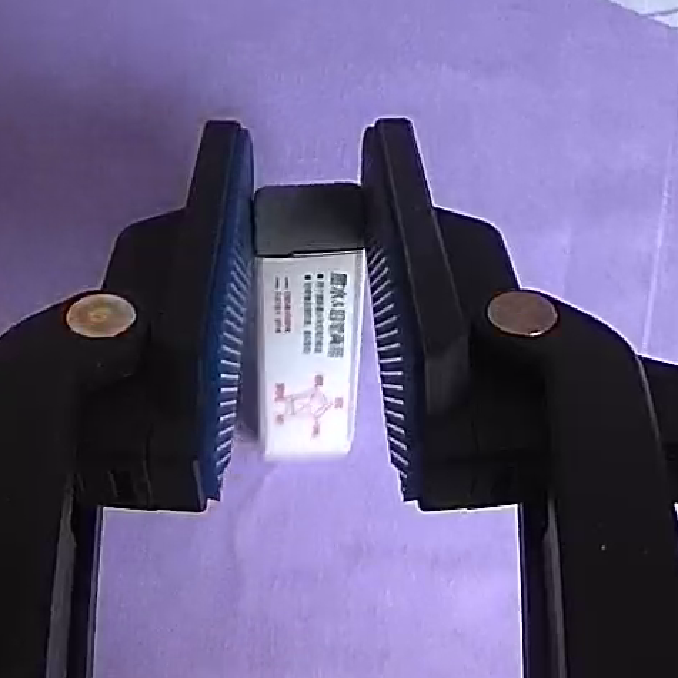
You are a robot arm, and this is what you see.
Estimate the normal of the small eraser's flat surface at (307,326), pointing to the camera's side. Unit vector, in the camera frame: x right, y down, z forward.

(0.17, 0.55, -0.82)

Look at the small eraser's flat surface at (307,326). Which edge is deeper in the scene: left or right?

The right edge.

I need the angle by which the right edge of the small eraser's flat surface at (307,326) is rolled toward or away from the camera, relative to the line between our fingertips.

Away from the camera by 8 degrees.

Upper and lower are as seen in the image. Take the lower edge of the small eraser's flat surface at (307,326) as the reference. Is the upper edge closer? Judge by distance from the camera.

Yes.

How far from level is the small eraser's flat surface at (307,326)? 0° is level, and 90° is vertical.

35 degrees.

